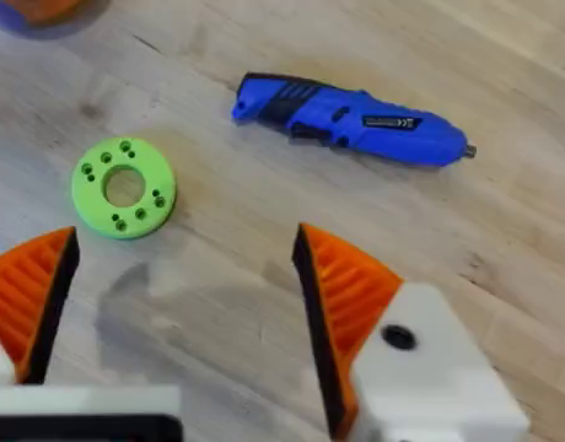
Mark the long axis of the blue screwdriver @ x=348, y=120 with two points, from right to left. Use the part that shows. x=476, y=153 and x=237, y=92
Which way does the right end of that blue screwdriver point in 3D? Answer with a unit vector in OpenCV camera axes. [0.95, 0.27, 0.15]
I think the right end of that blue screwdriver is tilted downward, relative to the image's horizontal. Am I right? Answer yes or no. Yes.
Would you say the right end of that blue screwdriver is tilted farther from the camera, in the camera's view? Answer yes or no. Yes.
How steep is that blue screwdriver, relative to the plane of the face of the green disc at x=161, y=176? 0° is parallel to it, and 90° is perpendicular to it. 4 degrees.
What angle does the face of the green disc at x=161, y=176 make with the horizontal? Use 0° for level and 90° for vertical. 0 degrees.
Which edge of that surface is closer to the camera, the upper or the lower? Lower.
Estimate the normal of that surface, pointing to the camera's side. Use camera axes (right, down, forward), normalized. [0.26, -0.13, -0.96]
